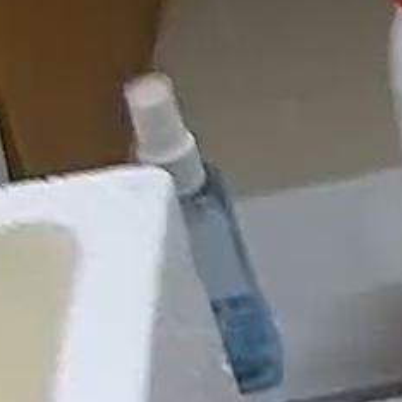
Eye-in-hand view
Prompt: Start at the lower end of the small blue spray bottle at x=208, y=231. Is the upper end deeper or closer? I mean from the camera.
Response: closer

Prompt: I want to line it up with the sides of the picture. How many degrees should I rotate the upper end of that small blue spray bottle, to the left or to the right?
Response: turn it 22 degrees to the right

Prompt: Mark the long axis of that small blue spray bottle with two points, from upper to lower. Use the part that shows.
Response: x=148, y=71 and x=276, y=388

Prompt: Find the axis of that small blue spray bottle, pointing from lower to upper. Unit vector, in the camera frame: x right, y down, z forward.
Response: [-0.32, -0.81, -0.49]

